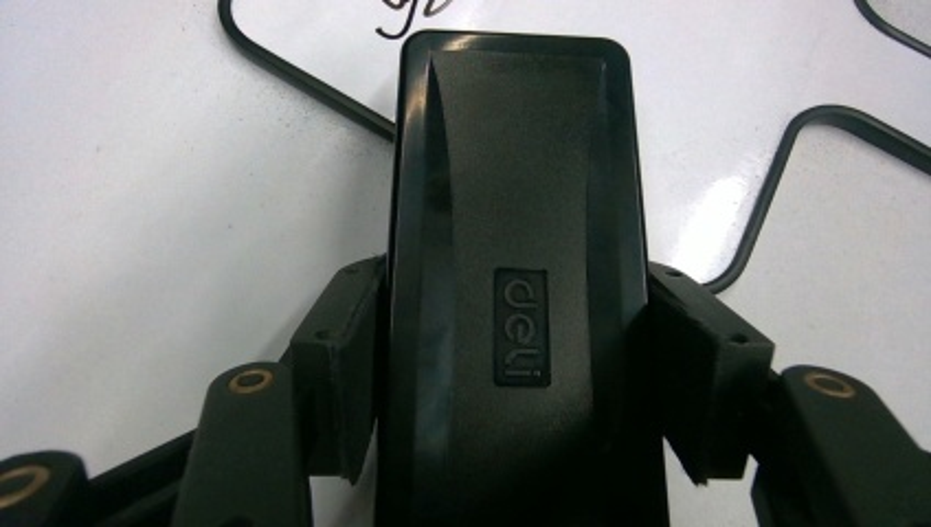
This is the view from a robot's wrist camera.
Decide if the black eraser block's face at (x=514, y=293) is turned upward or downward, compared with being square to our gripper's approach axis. Upward.
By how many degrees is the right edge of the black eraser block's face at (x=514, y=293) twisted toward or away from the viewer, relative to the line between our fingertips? Away from the viewer by 2 degrees.
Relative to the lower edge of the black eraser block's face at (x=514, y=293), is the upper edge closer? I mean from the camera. No.
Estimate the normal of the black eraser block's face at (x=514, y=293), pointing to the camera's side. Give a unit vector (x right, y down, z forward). (0.03, -0.23, -0.97)
